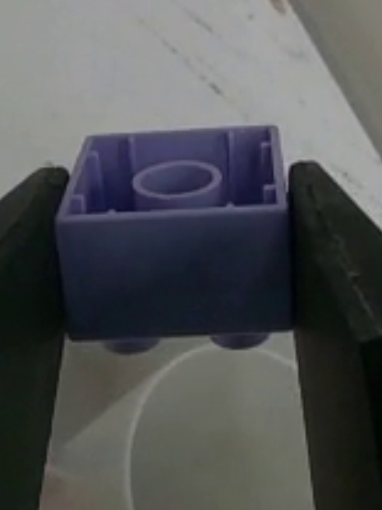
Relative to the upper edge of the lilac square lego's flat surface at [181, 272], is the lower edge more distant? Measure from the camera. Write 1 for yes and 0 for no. 1
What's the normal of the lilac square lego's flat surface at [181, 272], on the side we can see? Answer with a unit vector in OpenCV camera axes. (0.02, 0.43, -0.90)
